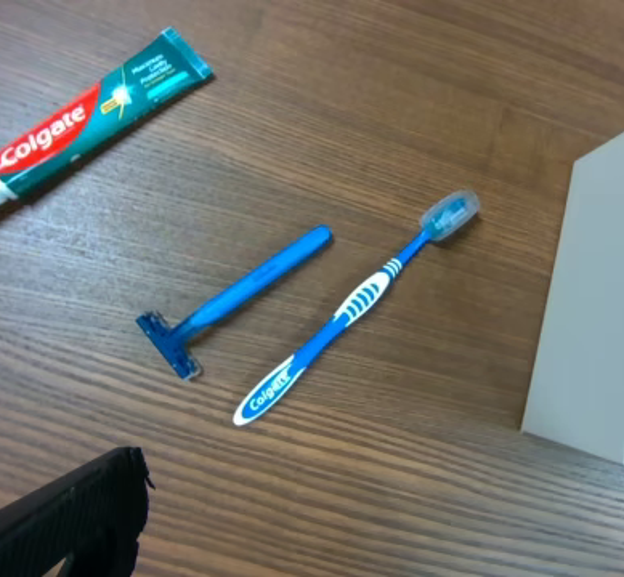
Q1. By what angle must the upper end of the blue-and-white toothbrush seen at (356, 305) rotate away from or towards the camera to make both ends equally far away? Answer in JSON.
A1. {"turn": "towards", "degrees": 10}

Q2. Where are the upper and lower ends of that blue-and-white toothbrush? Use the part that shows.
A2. (471, 190) and (236, 425)

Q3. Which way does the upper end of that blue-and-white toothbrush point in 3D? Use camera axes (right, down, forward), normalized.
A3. [0.71, -0.69, 0.13]

